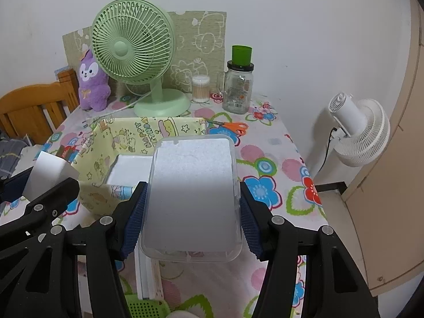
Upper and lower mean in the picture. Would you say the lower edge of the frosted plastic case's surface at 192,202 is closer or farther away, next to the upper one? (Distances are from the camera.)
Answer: closer
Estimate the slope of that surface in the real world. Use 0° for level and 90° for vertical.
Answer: 15°
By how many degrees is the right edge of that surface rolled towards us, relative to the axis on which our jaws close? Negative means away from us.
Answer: 8
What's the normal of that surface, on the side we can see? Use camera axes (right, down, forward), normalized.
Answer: x=-0.04, y=-0.50, z=-0.87
